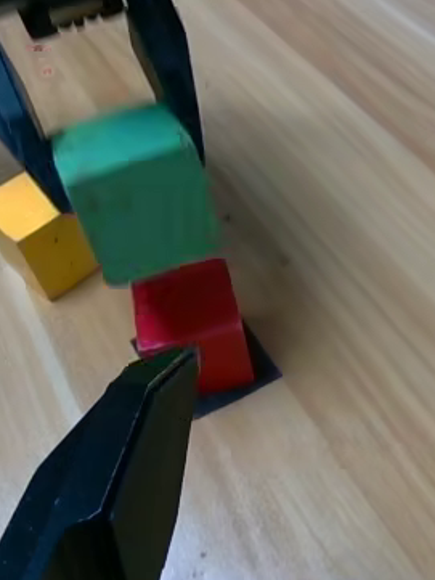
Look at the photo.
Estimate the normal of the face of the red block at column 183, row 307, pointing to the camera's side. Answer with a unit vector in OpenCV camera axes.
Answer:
[-0.15, -0.62, -0.77]
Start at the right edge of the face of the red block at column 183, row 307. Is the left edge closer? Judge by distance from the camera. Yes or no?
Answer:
No.
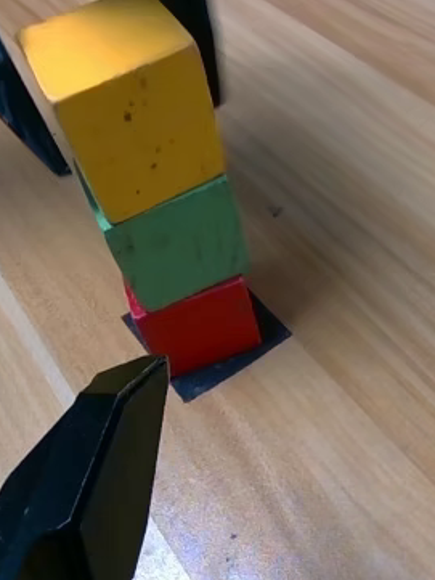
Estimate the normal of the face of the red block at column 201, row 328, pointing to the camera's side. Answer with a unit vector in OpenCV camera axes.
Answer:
[0.28, 0.67, -0.69]
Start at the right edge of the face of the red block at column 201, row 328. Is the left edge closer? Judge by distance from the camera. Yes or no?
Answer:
Yes.
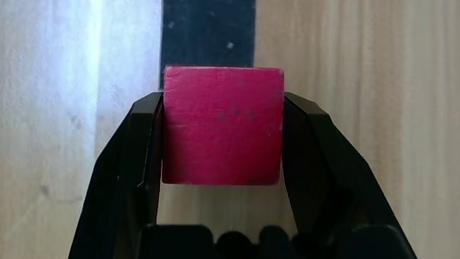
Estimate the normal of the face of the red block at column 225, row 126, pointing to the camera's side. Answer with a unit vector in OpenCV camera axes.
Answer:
[0.11, 0.13, -0.98]
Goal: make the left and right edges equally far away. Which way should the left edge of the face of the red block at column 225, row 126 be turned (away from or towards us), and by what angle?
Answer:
Turn it away from us by 6°.
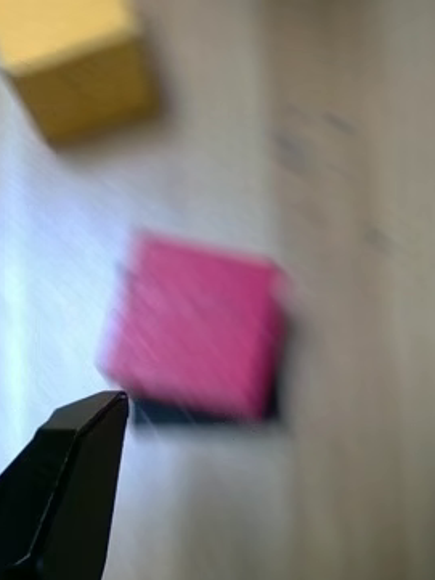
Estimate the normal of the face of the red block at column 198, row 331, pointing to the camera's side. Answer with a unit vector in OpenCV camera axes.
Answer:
[-0.06, -0.27, -0.96]
